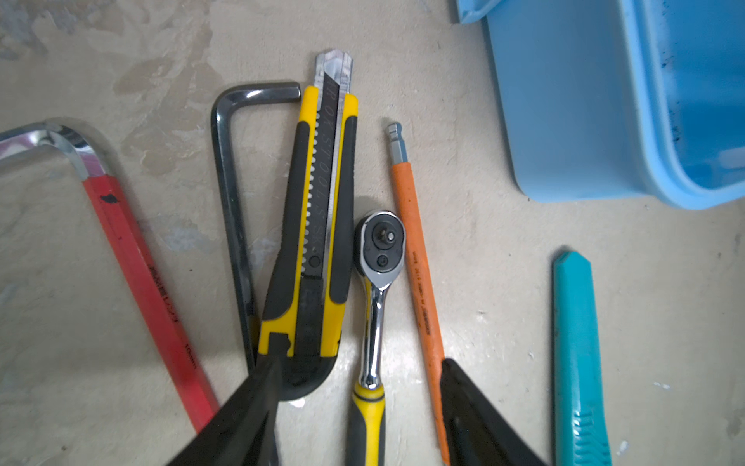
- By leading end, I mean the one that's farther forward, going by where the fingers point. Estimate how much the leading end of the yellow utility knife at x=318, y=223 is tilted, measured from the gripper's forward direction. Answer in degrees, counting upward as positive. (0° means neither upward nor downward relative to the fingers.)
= 59
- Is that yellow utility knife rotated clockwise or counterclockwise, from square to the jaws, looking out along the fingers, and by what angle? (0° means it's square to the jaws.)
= clockwise by 7 degrees
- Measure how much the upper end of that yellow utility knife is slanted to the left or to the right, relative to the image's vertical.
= to the right by 6 degrees
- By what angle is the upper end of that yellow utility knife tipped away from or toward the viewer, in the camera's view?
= away from the viewer by 6 degrees
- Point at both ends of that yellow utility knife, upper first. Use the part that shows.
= x=337, y=49 and x=298, y=400
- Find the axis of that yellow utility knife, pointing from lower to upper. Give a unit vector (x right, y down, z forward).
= x=0.10, y=-0.99, z=0.06
